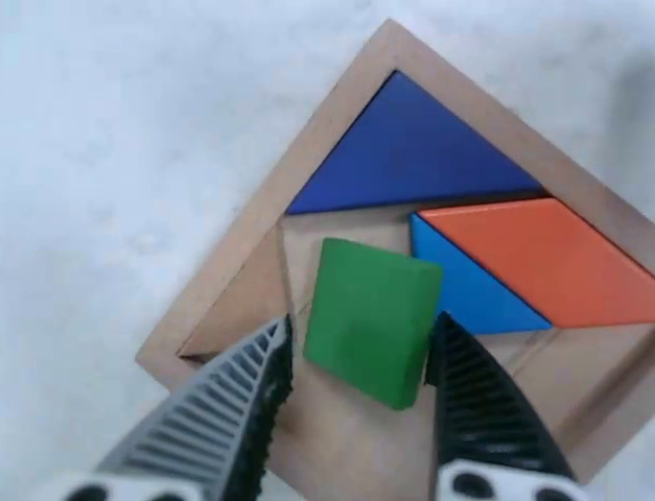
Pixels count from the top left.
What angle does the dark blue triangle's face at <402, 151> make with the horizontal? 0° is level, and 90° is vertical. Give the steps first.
Normal (right, down, forward): [-0.12, 0.09, -0.99]
Up: [-0.11, 0.08, -0.99]
Result: 1 deg.
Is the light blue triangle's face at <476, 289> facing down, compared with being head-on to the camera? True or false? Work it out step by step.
Normal (right, down, forward): [-0.13, 0.11, -0.99]
Result: True.
